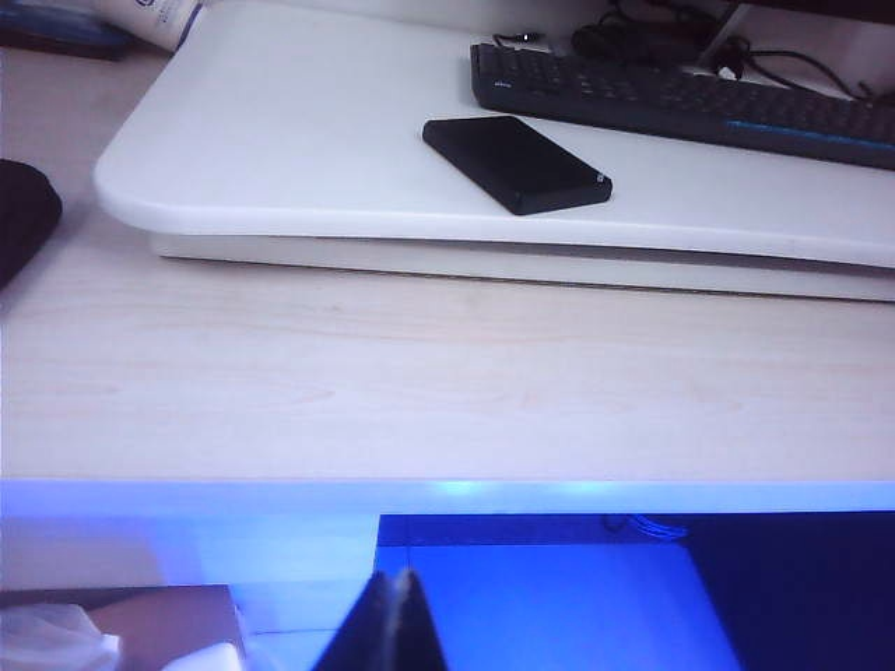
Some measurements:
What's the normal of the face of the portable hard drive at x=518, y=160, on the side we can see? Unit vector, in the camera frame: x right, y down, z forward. x=0.13, y=-0.78, z=-0.62
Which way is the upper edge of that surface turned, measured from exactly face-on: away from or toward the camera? Away.
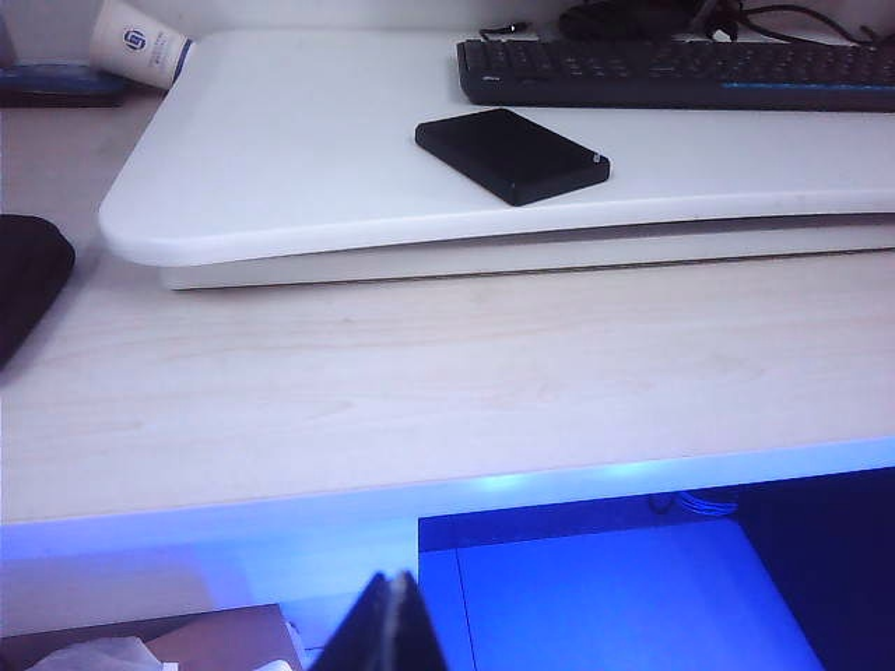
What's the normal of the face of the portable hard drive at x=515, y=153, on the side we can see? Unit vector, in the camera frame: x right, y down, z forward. x=0.01, y=-0.79, z=-0.62
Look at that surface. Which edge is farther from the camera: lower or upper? Upper.
